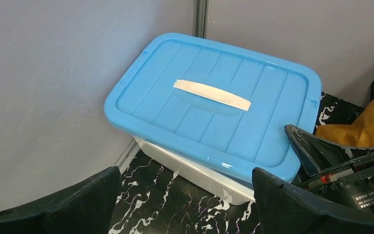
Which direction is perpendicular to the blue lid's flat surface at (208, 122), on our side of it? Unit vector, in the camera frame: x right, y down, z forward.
x=-0.06, y=-0.57, z=-0.82
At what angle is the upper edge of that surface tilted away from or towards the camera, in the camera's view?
33° away from the camera
